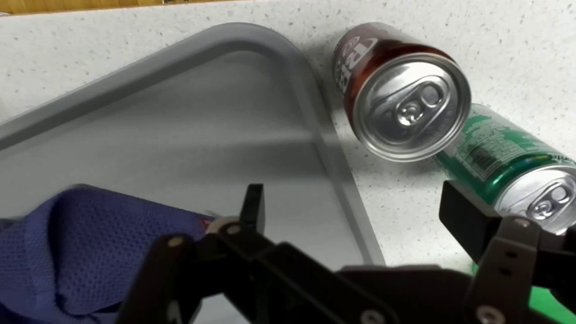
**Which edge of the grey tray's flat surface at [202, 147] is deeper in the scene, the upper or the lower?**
the lower edge

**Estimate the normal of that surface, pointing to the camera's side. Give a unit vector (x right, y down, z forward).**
[-0.03, 0.49, -0.87]

